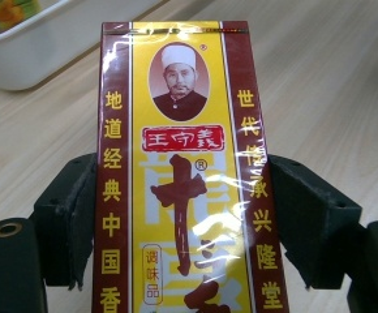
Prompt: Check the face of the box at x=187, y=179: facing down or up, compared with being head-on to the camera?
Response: up

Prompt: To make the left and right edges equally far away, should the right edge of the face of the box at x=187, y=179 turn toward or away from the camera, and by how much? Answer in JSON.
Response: {"turn": "toward", "degrees": 7}

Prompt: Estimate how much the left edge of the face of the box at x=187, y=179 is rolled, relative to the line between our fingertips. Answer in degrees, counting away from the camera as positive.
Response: -2

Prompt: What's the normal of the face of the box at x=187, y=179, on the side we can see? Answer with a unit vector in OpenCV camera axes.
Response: x=0.13, y=-0.29, z=-0.95

